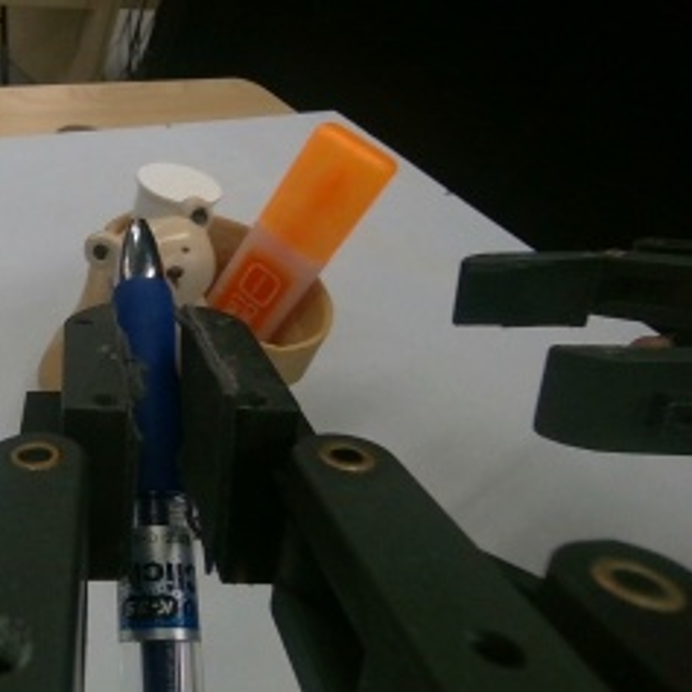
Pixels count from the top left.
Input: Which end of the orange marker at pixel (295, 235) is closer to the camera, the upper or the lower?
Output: the upper end
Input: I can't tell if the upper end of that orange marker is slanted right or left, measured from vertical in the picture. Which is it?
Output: right
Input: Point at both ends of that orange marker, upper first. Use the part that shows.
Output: (363, 139) and (234, 321)
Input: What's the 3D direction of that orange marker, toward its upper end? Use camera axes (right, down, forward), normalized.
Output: [0.58, -0.72, -0.38]
